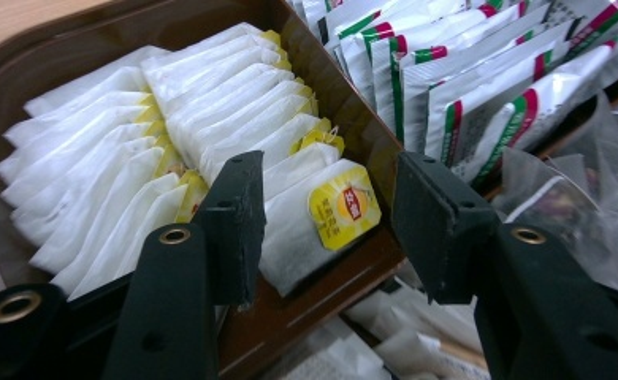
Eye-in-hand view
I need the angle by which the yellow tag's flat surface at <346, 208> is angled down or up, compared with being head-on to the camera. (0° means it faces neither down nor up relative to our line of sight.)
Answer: 3 deg down
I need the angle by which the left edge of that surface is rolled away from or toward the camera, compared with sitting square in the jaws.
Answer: 25 deg toward the camera
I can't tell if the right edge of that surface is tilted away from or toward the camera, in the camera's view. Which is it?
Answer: away from the camera
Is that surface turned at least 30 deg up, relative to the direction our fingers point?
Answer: nope
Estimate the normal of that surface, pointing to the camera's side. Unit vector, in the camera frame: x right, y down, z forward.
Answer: [0.43, 0.00, -0.90]
